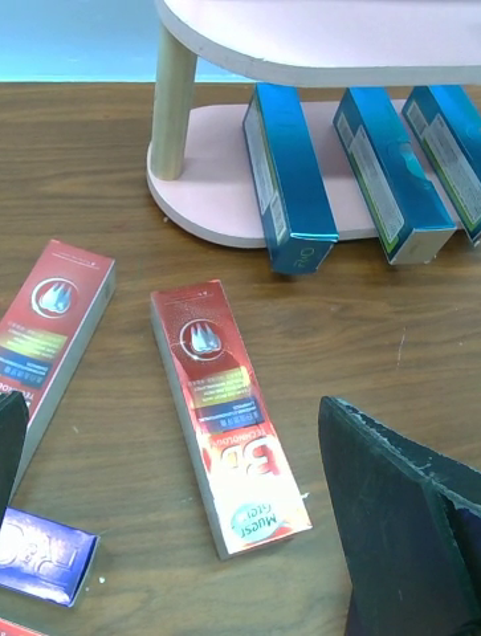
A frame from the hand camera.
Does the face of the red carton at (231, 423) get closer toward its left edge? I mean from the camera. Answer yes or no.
Yes.
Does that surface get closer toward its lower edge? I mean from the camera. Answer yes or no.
Yes.
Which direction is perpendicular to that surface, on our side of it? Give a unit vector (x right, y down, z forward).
x=0.17, y=-0.50, z=-0.85
